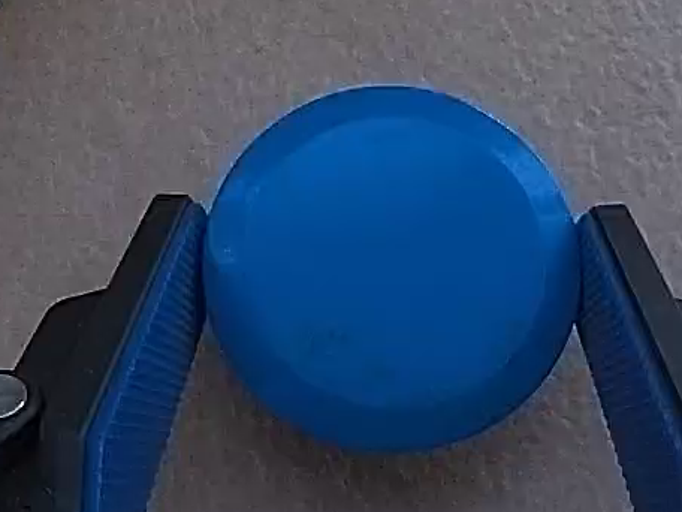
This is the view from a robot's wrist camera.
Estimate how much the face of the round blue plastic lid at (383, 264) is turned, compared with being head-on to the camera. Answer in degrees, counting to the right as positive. 4
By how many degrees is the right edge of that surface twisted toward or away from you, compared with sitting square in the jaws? 3 degrees away from me
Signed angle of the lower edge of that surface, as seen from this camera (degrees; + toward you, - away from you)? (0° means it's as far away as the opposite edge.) 8
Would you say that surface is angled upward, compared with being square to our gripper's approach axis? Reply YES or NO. YES
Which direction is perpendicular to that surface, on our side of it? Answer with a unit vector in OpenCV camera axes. x=0.02, y=-0.15, z=-0.99
